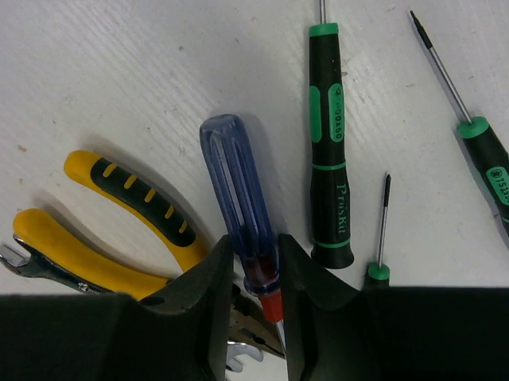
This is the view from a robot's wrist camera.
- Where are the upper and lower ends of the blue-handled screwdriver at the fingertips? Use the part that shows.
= (218, 115) and (276, 329)
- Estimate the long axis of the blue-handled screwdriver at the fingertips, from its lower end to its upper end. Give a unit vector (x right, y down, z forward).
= (-0.22, -0.90, -0.38)
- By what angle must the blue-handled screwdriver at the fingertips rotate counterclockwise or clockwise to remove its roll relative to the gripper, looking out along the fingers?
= turn it clockwise by 13 degrees
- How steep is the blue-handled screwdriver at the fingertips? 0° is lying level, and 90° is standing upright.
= 4 degrees
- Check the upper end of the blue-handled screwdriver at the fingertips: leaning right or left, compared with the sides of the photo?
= left
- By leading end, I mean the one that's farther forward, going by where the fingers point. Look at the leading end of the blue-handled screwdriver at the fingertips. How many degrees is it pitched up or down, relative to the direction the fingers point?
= up by 65 degrees
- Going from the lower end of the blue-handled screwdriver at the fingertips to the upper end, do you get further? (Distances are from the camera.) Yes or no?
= no
